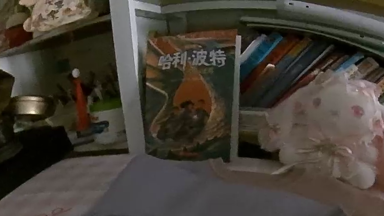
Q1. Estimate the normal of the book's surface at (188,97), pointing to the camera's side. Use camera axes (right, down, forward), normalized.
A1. [-0.46, -0.05, -0.89]

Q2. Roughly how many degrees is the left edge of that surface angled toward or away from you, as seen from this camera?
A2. Away from me by 28°.

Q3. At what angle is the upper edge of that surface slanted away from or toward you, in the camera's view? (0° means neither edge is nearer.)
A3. Away from me by 5°.

